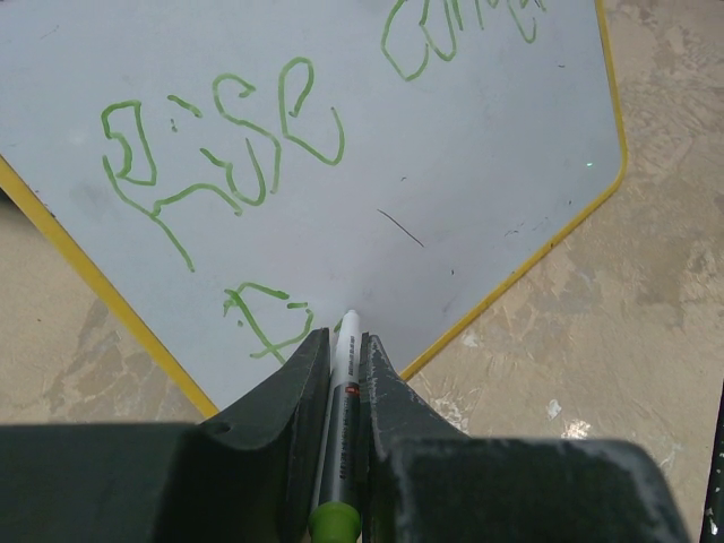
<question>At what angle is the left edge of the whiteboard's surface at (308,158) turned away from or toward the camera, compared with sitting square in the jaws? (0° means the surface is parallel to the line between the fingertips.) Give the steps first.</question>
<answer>Normal (right, down, forward): x=0.50, y=0.18, z=-0.85
Line between the fingertips: x=1.00, y=0.00, z=0.00
Result: 30° toward the camera</answer>
